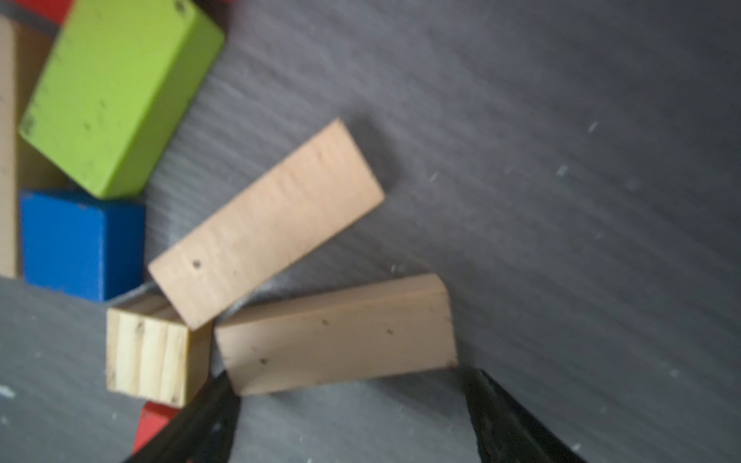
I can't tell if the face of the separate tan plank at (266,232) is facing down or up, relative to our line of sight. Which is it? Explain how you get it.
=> Normal (right, down, forward): [-0.05, 0.22, -0.98]
Result: Down
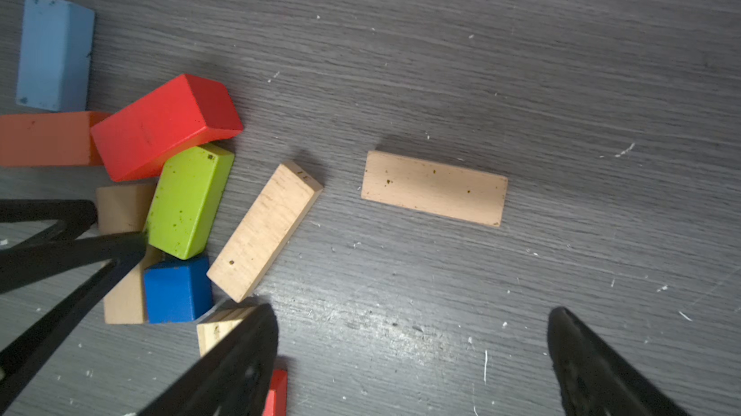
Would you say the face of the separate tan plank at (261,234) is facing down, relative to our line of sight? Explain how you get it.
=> Normal (right, down, forward): [-0.24, 0.22, -0.95]
Result: Yep
